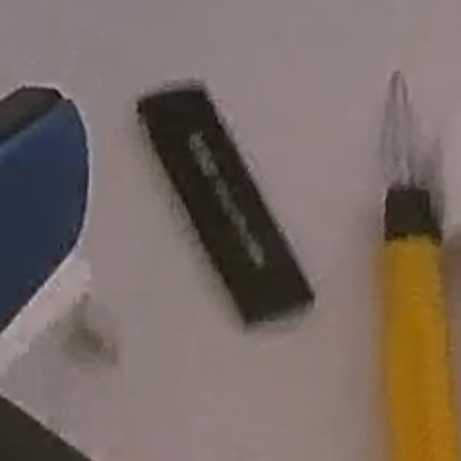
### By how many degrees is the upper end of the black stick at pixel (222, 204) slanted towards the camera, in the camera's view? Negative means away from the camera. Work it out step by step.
Ends: upper (167, 82); lower (281, 324)
Axis, lower to upper (right, down, forward): [-0.39, -0.84, 0.37]
Result: -23

